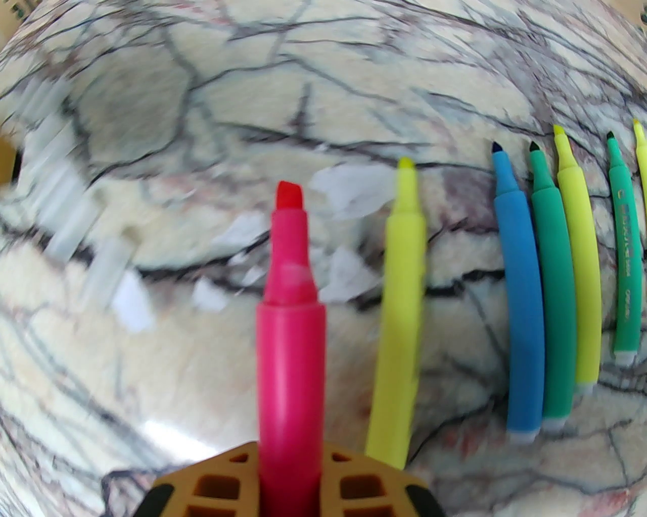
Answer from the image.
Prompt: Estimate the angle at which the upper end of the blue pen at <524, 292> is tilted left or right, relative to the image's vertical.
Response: 5 deg left

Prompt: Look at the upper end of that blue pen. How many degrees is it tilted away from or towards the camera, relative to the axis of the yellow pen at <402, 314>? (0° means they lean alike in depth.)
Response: 4 deg towards

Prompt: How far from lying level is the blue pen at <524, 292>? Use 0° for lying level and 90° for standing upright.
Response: 0 deg

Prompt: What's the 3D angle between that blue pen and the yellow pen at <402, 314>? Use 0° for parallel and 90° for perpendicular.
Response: 7 deg

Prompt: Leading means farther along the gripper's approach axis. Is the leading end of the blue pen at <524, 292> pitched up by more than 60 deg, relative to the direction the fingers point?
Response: No

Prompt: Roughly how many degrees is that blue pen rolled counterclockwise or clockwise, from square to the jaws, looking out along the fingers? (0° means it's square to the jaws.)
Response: 1 deg counterclockwise

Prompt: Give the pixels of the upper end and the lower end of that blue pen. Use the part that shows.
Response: <495, 142> and <520, 443>

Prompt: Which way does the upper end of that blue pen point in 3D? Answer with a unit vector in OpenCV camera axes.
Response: [-0.04, -0.98, 0.20]

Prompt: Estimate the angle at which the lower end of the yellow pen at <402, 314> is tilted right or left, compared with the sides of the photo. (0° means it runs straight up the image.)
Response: 4 deg left

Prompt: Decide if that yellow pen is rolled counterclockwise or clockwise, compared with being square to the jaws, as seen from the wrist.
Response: Clockwise

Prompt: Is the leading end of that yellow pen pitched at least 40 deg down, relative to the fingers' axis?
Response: No

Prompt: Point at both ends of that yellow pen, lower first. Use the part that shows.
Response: <381, 467> and <405, 158>

